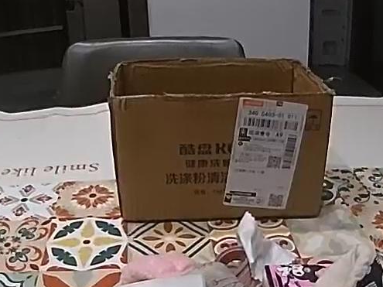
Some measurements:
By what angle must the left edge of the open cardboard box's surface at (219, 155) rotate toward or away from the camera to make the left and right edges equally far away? turn it 7° away from the camera
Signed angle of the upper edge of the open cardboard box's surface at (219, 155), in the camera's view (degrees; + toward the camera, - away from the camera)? 27
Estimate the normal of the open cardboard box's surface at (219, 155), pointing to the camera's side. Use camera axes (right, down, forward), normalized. (0.07, 0.42, -0.90)
